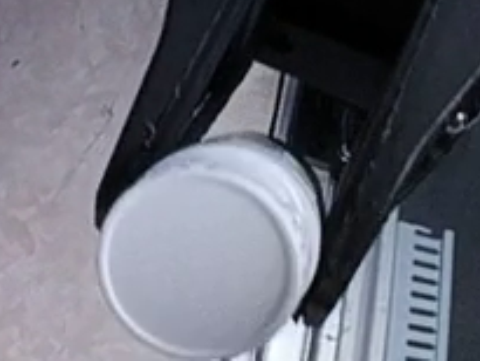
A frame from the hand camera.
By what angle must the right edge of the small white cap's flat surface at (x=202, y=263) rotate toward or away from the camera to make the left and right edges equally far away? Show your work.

Normal (right, down, forward): x=-0.10, y=0.10, z=-0.99
Result: turn it away from the camera by 8 degrees

